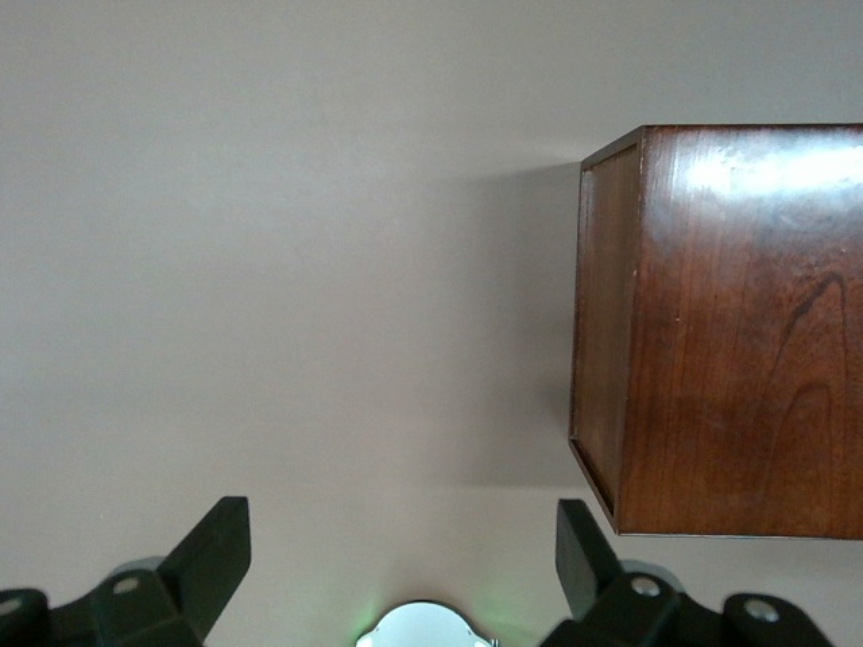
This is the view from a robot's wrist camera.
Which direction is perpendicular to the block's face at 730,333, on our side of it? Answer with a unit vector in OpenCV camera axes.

[-0.05, 0.16, -0.98]

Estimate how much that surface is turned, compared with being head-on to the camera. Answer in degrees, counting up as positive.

-12

